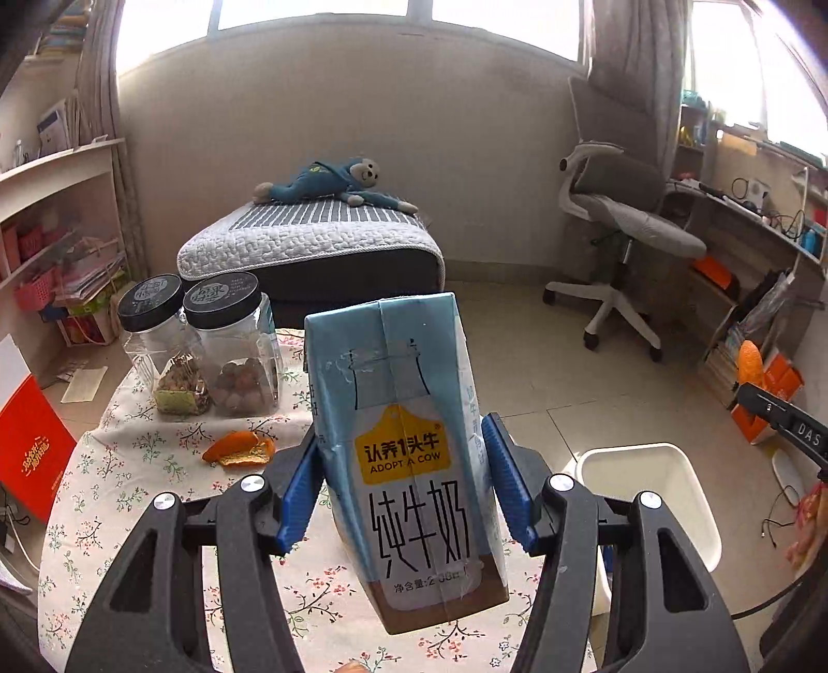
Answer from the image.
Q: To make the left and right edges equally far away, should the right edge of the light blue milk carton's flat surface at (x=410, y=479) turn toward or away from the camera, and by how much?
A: Turn it toward the camera by 5 deg.
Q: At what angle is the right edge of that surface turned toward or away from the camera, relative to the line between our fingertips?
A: Away by 4 deg.
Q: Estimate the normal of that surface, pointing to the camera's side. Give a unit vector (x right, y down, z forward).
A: x=0.10, y=-0.24, z=-0.97
